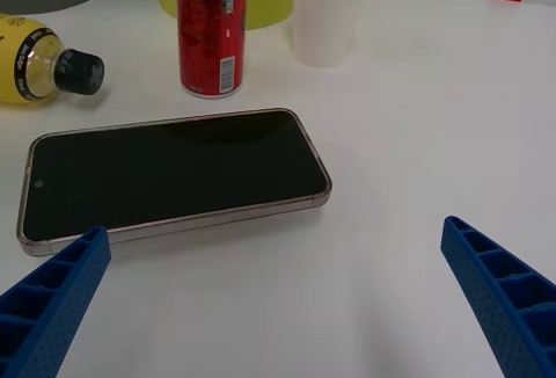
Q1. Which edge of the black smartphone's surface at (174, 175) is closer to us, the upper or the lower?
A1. Lower.

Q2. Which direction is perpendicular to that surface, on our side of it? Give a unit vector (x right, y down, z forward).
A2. (0.07, -0.66, -0.75)

